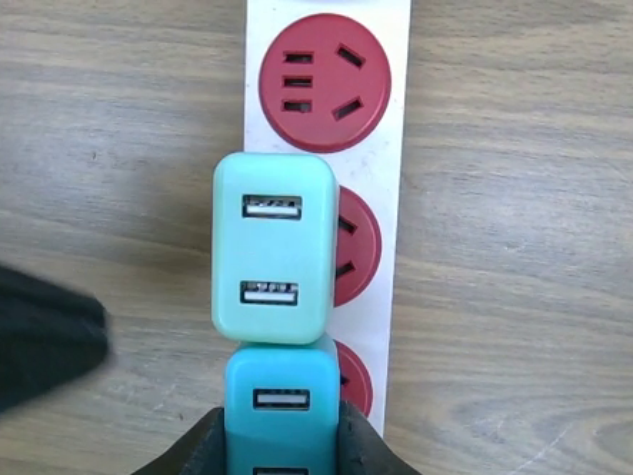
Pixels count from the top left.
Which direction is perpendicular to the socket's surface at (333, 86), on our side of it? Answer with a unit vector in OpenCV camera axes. (-0.08, 0.03, -1.00)
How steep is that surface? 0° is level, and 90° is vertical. 2°
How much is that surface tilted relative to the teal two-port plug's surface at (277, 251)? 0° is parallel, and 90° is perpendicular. 4°
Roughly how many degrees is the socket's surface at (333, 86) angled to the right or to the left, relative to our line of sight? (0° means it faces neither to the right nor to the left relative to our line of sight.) to the left by 3°
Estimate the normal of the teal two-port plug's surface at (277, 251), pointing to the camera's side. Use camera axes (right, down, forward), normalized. (-0.06, -0.03, -1.00)
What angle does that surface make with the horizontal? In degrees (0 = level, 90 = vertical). 3°
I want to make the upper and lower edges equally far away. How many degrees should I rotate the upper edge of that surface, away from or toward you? turn it toward me by 1°
